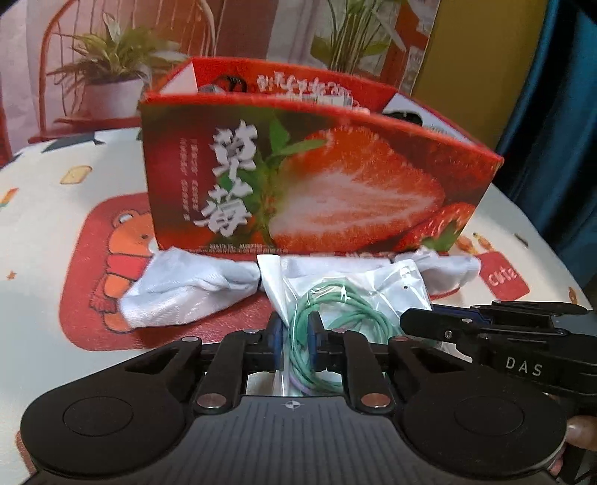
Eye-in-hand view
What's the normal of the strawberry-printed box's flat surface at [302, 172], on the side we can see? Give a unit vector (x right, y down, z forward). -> (0.20, 0.69, -0.70)
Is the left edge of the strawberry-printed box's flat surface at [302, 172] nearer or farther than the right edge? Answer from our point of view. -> nearer
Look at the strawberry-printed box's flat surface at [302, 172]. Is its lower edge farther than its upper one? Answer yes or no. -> yes
